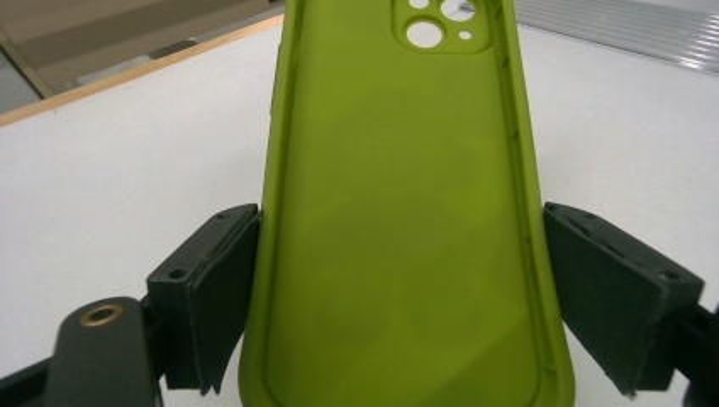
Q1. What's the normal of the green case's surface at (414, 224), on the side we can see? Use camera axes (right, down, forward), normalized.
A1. (-0.02, -0.34, -0.94)

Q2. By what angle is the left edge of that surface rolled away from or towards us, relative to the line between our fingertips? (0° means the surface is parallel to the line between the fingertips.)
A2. 1° away from us

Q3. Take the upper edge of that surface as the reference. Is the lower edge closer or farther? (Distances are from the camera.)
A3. closer

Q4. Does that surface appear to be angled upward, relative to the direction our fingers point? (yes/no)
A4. yes

